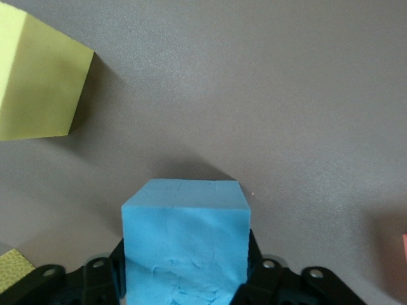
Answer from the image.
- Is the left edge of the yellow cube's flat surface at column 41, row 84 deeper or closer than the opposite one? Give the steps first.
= Normal (right, down, forward): [0.93, 0.37, -0.03]
Result: closer
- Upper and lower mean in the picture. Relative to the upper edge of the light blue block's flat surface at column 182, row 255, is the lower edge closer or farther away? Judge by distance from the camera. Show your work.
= Normal (right, down, forward): [-0.04, 0.11, -0.99]
Result: farther away
